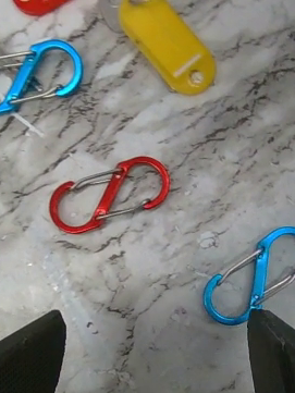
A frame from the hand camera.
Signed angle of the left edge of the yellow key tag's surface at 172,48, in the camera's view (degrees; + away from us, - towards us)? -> -6
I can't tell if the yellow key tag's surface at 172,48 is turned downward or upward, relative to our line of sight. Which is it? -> Up.
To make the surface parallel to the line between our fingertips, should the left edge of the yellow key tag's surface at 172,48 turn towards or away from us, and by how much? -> Turn it 6 degrees away from us.
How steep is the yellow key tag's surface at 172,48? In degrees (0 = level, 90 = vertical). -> 8 degrees.
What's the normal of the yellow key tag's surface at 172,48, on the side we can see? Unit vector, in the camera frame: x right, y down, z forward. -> [0.04, -0.12, -0.99]
